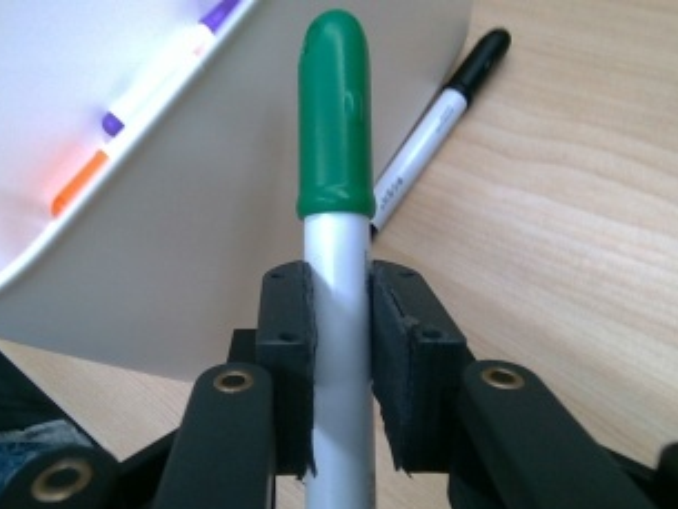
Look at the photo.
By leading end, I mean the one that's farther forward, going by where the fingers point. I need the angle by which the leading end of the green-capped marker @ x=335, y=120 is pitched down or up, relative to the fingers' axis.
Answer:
68 degrees up
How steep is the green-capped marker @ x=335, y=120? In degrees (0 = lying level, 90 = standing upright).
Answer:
16 degrees
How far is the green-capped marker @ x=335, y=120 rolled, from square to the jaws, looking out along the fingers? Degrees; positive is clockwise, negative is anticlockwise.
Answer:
-2
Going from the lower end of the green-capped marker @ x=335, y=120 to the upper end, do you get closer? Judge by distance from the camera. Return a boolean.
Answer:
false
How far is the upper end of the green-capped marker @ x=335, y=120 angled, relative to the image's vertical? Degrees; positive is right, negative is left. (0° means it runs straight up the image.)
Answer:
-2
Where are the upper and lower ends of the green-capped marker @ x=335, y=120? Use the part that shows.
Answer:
x=331, y=11 and x=338, y=218
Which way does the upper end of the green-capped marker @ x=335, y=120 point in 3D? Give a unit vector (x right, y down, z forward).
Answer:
[-0.03, -0.99, 0.10]
